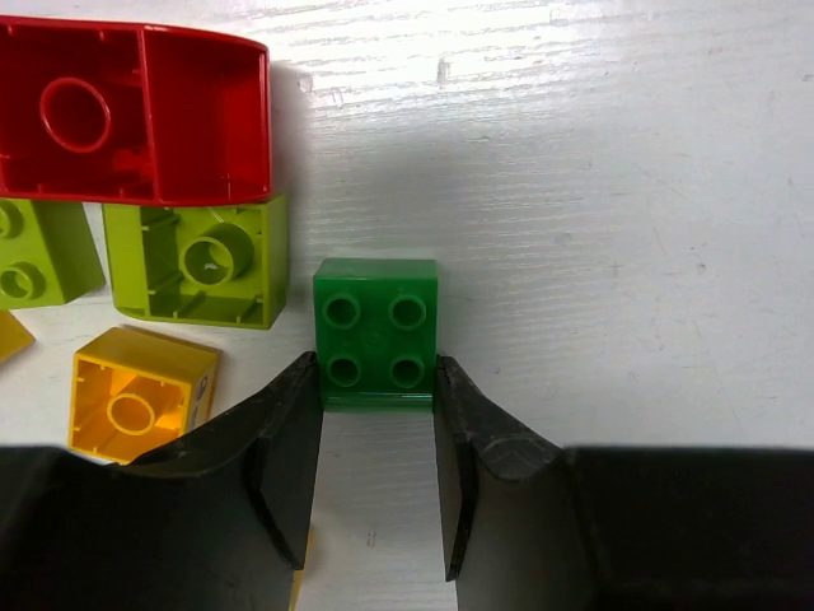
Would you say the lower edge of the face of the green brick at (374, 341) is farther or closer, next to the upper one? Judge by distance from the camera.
farther
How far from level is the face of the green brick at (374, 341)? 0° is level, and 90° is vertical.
0°
